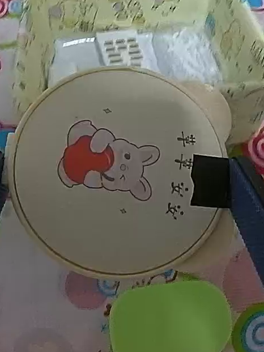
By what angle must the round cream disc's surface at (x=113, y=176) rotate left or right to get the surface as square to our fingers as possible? Turn it left by 7 deg
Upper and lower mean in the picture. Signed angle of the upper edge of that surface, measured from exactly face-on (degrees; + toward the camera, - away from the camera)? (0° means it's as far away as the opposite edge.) -6
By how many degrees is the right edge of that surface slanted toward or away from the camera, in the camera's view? Away from the camera by 6 deg
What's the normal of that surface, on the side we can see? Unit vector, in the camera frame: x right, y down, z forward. (0.15, -0.11, -0.98)
